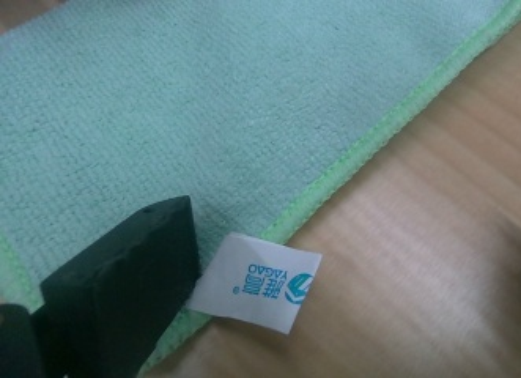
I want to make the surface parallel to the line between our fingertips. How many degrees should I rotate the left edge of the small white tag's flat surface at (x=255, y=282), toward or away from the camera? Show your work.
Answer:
Normal (right, down, forward): (-0.19, -0.30, -0.94)
Line between the fingertips: (0.98, 0.01, -0.20)
Result: 0 deg
